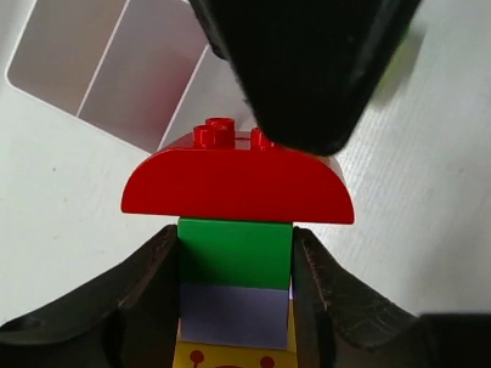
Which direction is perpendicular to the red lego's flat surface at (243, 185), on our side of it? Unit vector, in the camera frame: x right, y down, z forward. x=-0.12, y=0.23, z=-0.97
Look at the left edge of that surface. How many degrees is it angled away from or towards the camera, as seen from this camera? away by 7 degrees
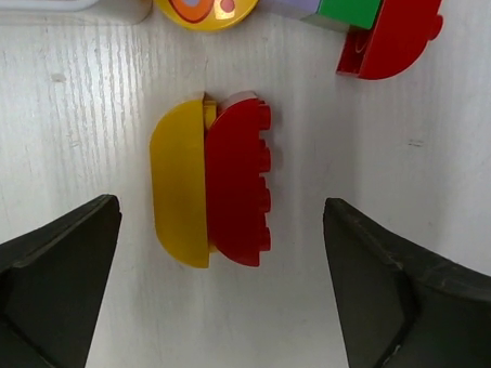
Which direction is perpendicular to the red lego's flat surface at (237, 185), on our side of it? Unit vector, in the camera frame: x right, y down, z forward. x=0.10, y=0.30, z=-0.95
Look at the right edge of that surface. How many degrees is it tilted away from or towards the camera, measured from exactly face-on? away by 5 degrees
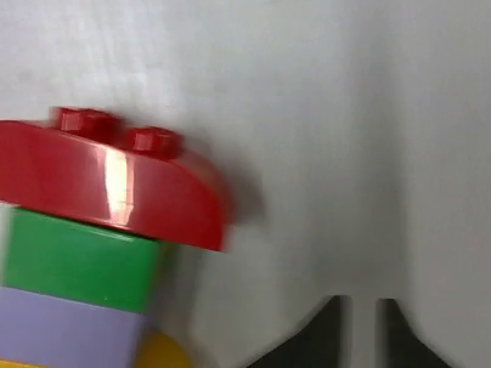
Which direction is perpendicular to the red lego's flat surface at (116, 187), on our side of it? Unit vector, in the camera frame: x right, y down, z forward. x=-0.03, y=0.12, z=-0.99
